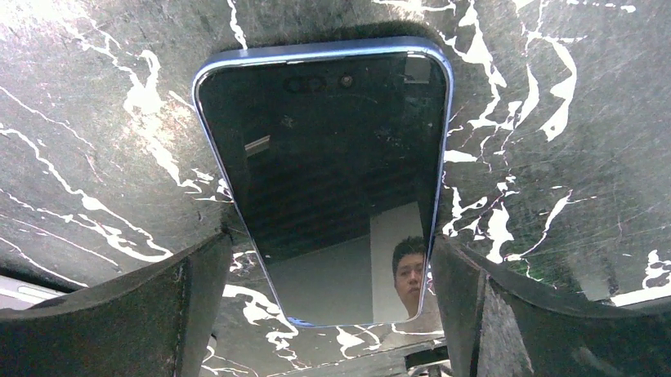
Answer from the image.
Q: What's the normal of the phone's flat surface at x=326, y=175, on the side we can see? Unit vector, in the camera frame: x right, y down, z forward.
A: [-0.01, 0.66, -0.75]
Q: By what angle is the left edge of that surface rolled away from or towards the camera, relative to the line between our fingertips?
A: 0 degrees
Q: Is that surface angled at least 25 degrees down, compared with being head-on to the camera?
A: yes
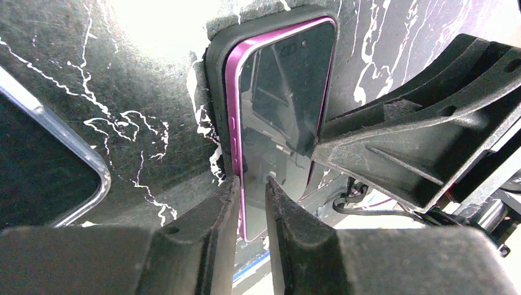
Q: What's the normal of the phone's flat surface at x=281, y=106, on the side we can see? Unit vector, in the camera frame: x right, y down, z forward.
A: [0.65, 0.51, -0.56]
